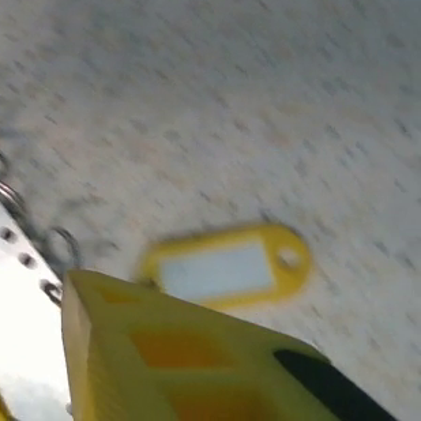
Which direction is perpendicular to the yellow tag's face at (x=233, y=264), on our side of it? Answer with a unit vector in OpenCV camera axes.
x=0.12, y=0.23, z=-0.97
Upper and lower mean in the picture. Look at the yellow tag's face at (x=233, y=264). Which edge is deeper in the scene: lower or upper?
Lower.
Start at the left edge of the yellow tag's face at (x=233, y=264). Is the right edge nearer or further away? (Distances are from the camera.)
Further away.
